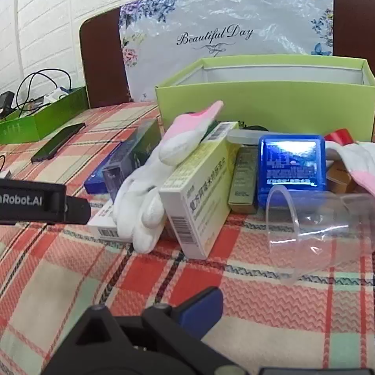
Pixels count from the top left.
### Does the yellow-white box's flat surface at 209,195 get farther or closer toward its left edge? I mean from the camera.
closer

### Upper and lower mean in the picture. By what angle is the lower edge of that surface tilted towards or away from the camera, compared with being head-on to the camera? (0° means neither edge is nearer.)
6 degrees away from the camera

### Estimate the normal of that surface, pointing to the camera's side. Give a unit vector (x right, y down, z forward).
x=0.84, y=0.04, z=-0.53

